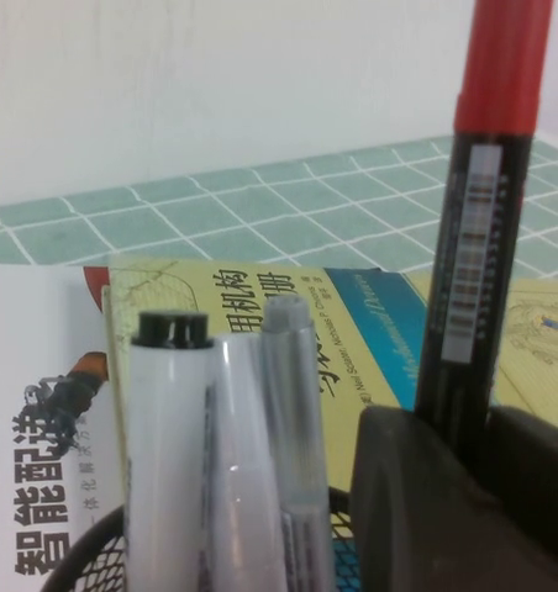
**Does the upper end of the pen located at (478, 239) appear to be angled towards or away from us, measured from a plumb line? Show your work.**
Ends: upper (514, 0); lower (444, 460)
Axis, lower to upper (right, down, forward): [0.10, -0.98, -0.18]
Up: [0.22, -0.80, -0.56]
Result: Away

